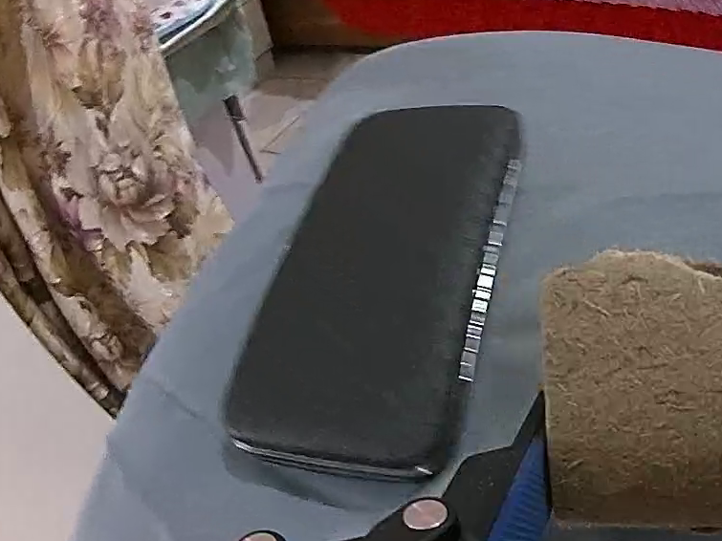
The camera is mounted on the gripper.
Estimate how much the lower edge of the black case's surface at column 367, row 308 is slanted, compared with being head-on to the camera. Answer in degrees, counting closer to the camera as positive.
38
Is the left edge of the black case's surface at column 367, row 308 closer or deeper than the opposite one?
Deeper.
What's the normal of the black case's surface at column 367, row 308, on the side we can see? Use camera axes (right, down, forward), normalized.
(-0.36, -0.63, -0.69)
